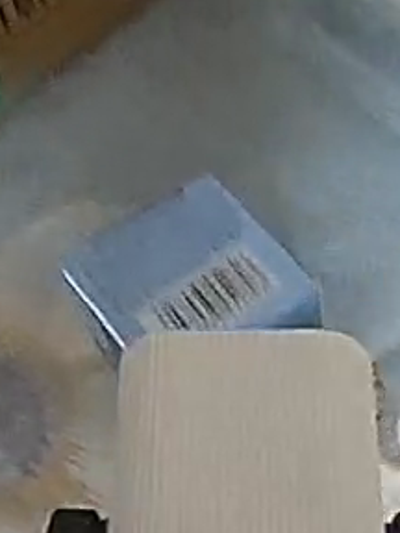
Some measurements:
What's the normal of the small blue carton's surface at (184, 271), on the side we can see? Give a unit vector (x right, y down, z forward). x=-0.13, y=-0.52, z=-0.85
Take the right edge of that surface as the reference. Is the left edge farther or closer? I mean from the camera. farther
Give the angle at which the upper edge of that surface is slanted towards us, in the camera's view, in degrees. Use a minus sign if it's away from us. -31
